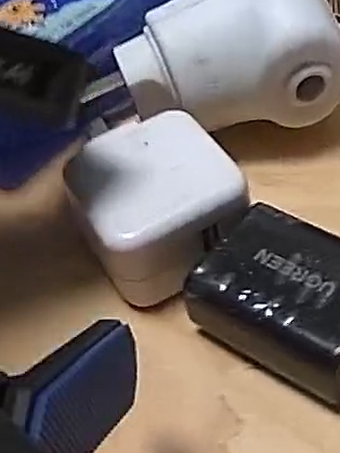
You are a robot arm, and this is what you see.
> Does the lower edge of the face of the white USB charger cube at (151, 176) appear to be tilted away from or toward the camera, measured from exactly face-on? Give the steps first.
Normal (right, down, forward): x=-0.18, y=-0.64, z=-0.74
Result: Toward the camera
